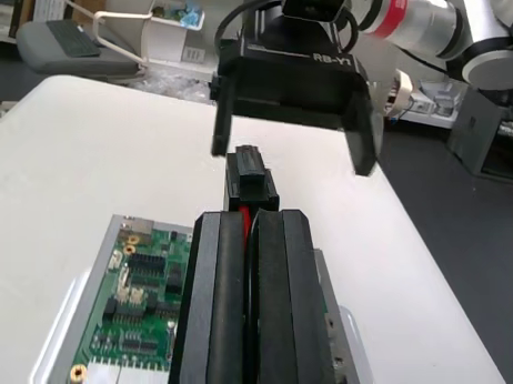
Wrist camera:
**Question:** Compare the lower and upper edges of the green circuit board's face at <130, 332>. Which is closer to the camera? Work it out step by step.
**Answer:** Normal (right, down, forward): x=0.22, y=-0.78, z=-0.58
Result: lower

